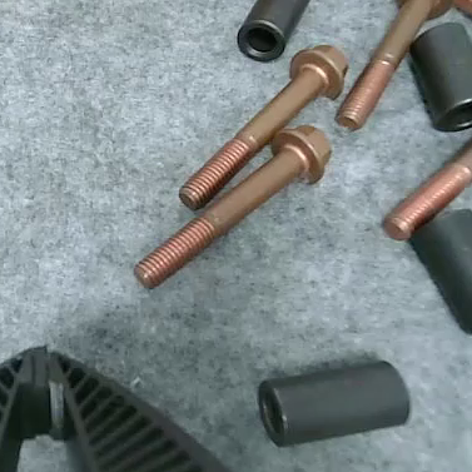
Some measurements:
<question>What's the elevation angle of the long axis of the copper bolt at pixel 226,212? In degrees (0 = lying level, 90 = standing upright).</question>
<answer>4°</answer>
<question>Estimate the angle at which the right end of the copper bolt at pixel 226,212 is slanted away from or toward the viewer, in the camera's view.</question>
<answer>24° away</answer>
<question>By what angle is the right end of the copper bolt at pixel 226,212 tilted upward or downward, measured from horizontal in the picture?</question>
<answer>39° up</answer>
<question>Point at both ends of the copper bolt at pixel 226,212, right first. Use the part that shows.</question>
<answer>323,134 and 140,281</answer>
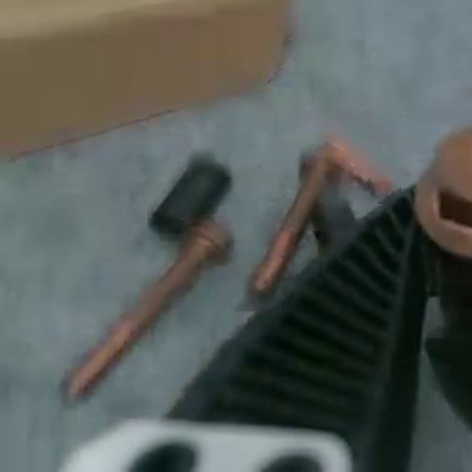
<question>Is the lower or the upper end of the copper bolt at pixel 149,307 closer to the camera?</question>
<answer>Lower</answer>
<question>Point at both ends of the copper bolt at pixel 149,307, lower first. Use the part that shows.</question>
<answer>68,398 and 223,226</answer>
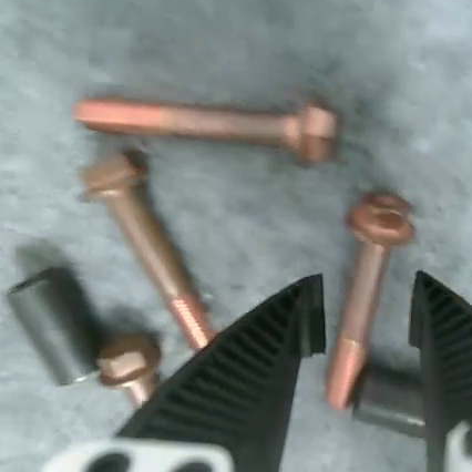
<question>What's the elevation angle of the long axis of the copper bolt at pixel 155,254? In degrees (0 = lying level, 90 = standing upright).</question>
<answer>4°</answer>
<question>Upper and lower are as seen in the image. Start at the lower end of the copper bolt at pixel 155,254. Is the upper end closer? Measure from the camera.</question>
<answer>Yes</answer>
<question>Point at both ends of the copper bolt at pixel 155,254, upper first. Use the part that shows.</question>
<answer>101,160 and 207,344</answer>
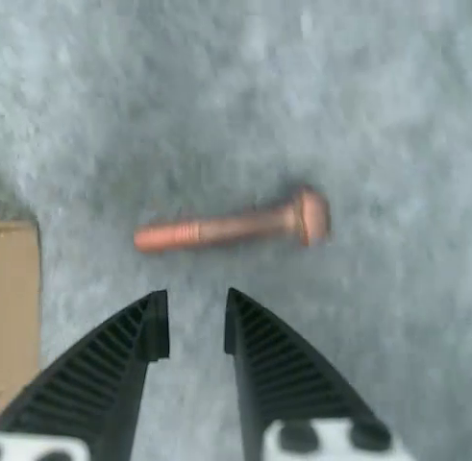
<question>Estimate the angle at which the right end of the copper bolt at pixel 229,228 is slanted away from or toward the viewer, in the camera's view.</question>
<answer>23° toward</answer>
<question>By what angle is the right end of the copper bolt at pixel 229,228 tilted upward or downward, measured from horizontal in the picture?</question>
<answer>9° up</answer>
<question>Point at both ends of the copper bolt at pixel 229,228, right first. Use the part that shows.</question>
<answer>329,213 and 134,243</answer>
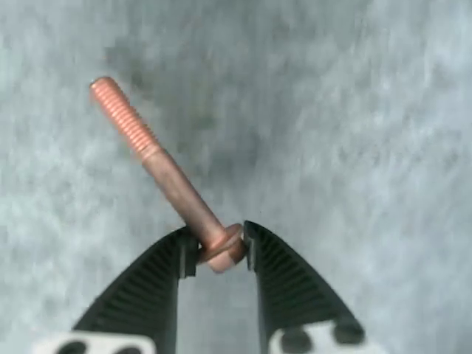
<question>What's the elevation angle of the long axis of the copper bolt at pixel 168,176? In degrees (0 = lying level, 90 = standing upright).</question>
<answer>11°</answer>
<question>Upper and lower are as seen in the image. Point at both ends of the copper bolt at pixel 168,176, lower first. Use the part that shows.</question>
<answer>235,264 and 96,80</answer>
